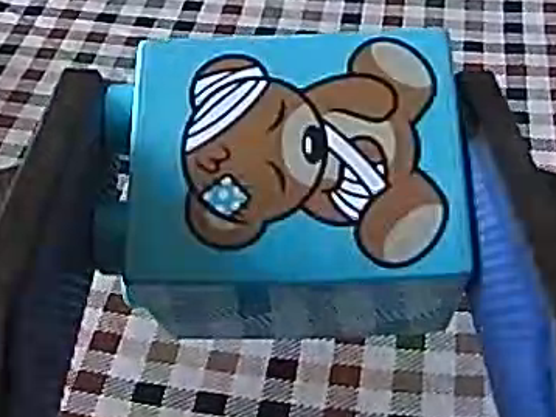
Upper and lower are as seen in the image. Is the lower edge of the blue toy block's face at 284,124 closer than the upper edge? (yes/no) yes
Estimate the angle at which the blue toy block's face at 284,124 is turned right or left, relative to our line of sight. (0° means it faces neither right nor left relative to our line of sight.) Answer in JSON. {"direction": "left", "degrees": 3}
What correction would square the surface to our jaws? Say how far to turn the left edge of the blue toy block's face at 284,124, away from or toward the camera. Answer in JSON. {"turn": "toward", "degrees": 3}
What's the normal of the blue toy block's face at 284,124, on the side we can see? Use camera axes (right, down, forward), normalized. (-0.05, -0.35, -0.93)
